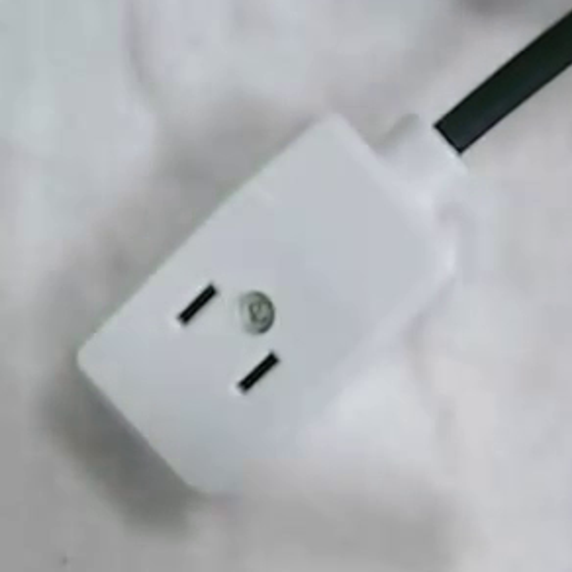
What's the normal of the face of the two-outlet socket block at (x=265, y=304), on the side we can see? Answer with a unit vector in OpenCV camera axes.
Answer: [-0.09, 0.02, -1.00]
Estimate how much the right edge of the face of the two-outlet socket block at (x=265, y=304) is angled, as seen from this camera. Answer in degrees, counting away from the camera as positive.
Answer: -6
